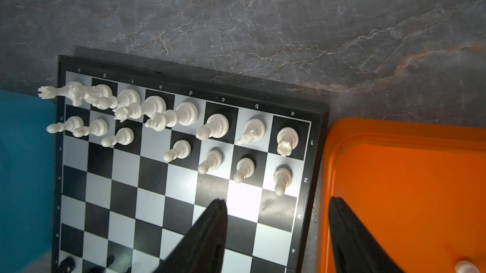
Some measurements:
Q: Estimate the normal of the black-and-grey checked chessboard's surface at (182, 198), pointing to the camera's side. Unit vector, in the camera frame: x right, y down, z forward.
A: [-0.33, 0.26, -0.91]
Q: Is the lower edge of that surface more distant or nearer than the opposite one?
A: more distant
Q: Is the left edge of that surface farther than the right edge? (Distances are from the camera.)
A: yes
